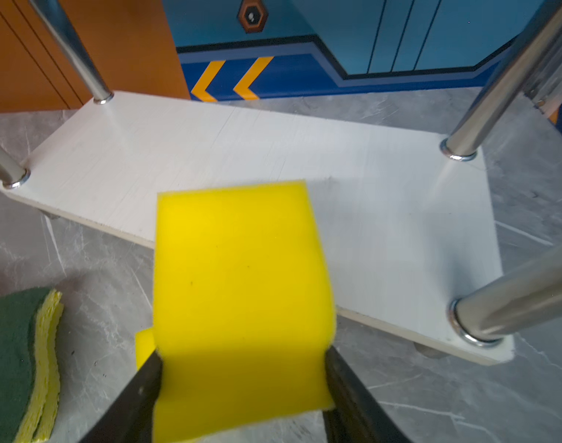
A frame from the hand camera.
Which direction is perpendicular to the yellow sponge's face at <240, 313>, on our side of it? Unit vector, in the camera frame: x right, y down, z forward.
(0.16, -0.49, -0.86)
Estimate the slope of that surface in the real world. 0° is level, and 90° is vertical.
11°
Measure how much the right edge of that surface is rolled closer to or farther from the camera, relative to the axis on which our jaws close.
2° farther
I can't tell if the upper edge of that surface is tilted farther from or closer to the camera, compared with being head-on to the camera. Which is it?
farther
